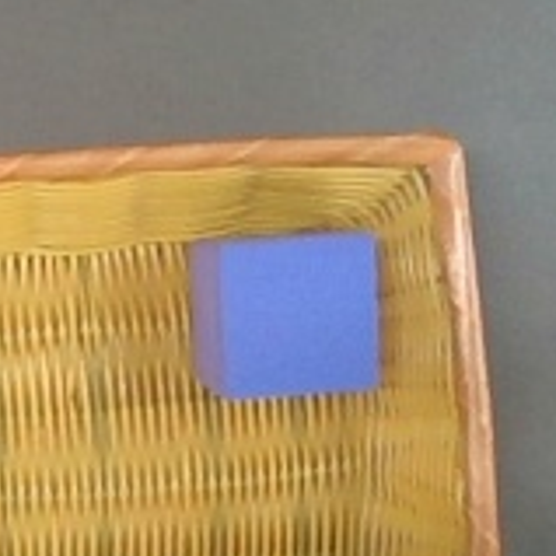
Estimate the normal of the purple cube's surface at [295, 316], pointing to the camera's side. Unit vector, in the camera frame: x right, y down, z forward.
[0.21, 0.01, -0.98]
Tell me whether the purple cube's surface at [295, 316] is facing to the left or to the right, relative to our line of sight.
to the right
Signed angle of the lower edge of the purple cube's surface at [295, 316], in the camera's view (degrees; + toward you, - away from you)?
-2
